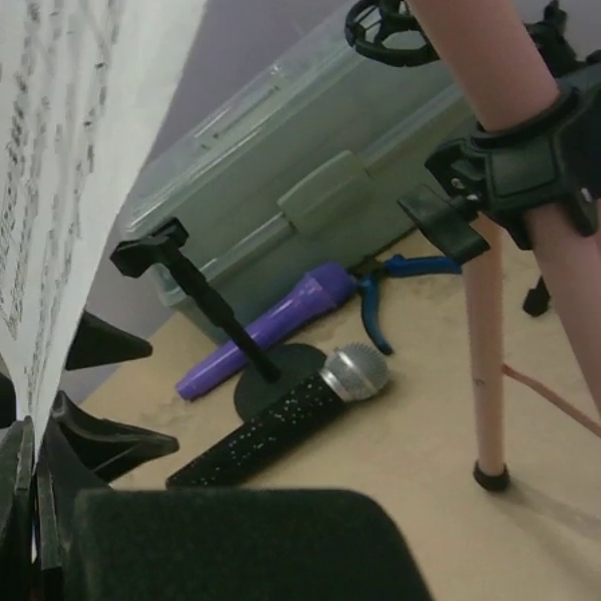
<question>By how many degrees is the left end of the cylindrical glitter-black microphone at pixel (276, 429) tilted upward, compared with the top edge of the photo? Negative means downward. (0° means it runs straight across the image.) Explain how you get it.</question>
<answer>Ends: left (174, 495); right (385, 358)
Result: -33</answer>
